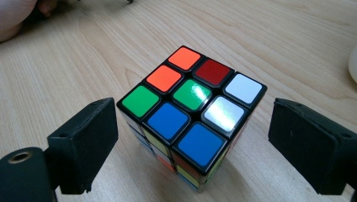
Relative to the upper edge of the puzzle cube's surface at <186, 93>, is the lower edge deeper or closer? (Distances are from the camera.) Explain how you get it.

Normal (right, down, forward): x=-0.07, y=-0.54, z=-0.84
Result: Closer.

